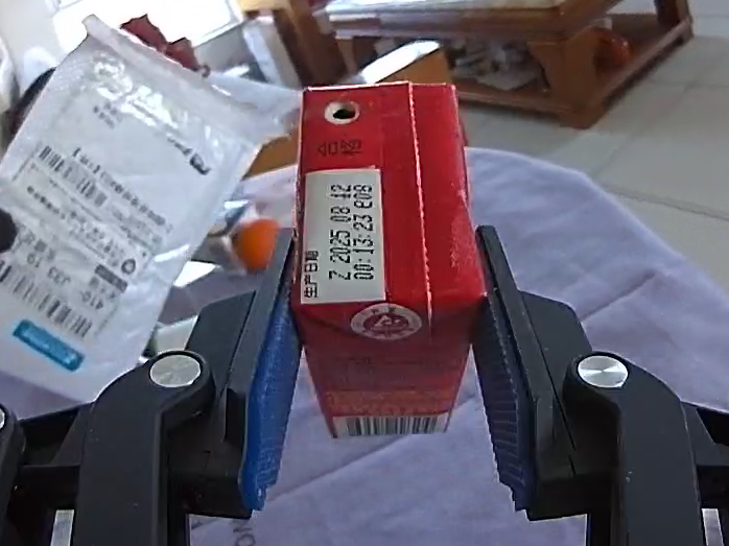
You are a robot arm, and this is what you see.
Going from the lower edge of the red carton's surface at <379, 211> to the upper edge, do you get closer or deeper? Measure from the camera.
Deeper
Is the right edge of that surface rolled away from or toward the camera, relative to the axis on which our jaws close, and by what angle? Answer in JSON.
{"direction": "none", "degrees": 0}
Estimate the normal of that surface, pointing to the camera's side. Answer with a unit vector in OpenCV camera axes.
(-0.01, -0.49, -0.87)
